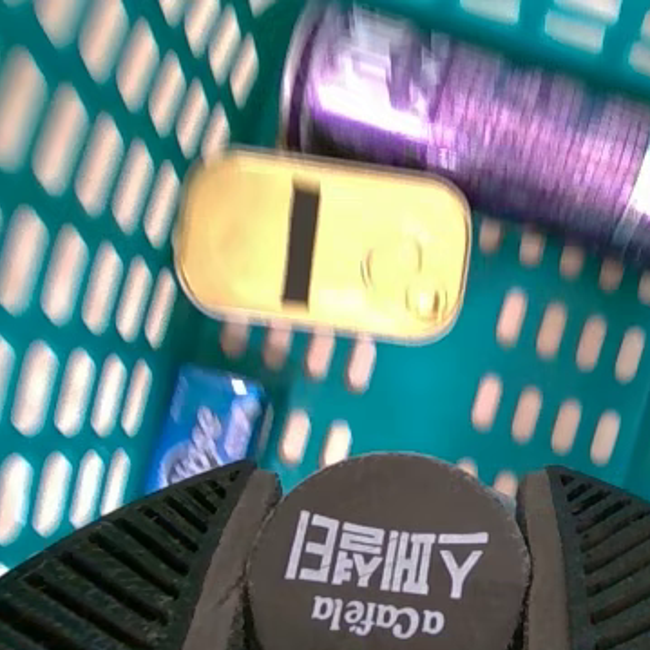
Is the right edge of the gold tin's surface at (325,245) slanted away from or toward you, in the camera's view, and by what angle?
5 degrees toward

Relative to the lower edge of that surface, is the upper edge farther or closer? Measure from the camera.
farther

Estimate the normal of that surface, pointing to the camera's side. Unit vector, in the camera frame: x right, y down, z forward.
x=-0.09, y=-0.09, z=-0.99

